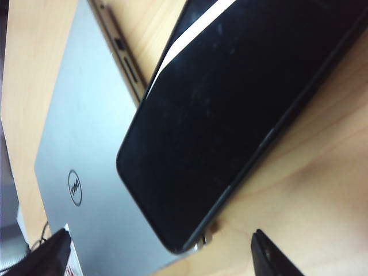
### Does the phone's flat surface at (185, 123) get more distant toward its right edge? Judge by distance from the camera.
nope

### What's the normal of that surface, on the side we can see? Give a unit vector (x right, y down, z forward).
[-0.64, 0.00, -0.77]

